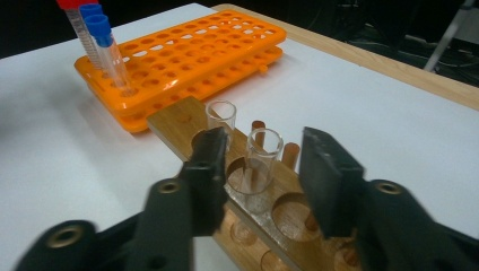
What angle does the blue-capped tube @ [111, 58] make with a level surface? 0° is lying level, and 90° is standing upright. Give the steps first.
Ends: upper [92, 15]; lower [127, 96]
Axis, lower to upper (right, down, forward): (0.04, -0.61, -0.79)
Up: (-0.01, -0.70, -0.71)
Result: 83 deg
